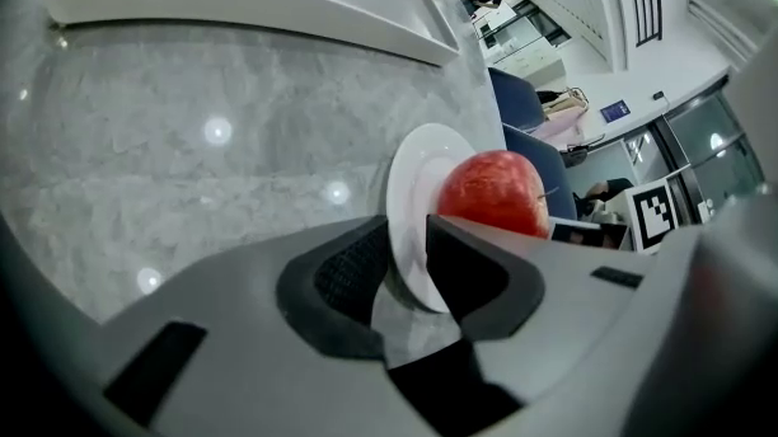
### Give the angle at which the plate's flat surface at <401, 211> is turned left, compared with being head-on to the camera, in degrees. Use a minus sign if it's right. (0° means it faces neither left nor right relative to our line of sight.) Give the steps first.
Normal (right, down, forward): (0.65, -0.06, -0.75)
Result: -44

